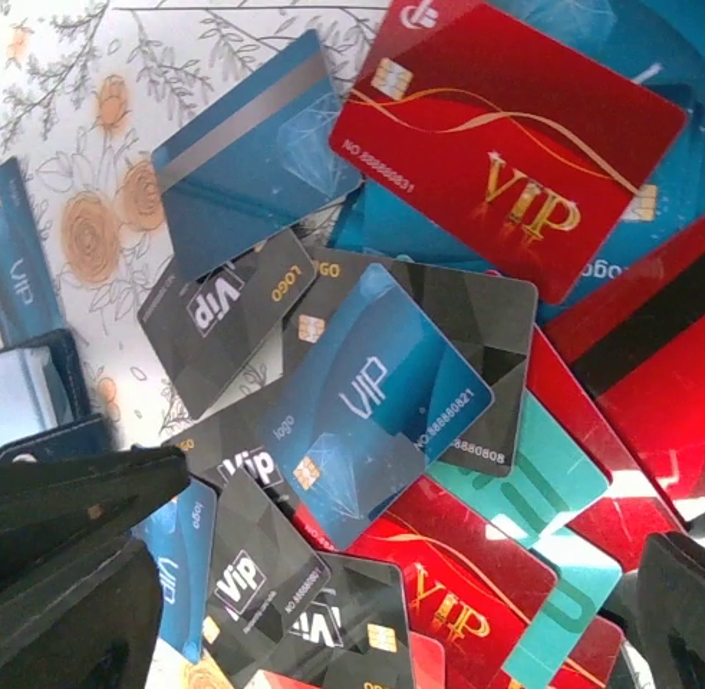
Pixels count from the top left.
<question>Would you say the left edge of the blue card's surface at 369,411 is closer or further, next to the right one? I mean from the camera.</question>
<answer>Further.</answer>
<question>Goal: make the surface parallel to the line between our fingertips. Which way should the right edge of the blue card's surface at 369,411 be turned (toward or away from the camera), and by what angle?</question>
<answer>Turn it 33 deg away from the camera.</answer>
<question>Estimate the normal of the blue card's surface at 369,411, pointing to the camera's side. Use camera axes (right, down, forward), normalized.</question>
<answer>x=-0.63, y=0.15, z=-0.77</answer>
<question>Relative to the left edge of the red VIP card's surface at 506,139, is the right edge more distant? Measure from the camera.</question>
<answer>No.</answer>
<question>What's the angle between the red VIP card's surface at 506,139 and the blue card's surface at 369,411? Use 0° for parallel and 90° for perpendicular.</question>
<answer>6 deg.</answer>
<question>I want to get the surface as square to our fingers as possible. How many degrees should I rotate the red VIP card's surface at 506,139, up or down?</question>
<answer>Turn it 17 deg down.</answer>
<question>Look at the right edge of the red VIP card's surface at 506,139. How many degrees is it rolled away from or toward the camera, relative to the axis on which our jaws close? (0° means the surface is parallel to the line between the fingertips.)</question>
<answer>28 deg toward.</answer>
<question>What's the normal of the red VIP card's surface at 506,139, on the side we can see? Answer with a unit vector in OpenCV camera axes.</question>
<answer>x=-0.55, y=0.13, z=-0.83</answer>
